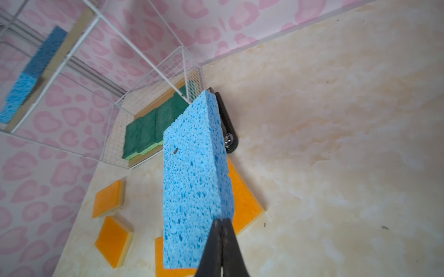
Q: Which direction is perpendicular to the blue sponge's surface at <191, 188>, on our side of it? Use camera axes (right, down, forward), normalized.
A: (-0.70, -0.23, -0.68)
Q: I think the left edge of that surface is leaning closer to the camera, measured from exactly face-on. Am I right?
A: no
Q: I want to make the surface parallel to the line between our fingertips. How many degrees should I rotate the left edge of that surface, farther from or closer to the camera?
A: turn it closer to the camera by 45 degrees
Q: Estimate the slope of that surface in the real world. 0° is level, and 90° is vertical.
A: 15 degrees
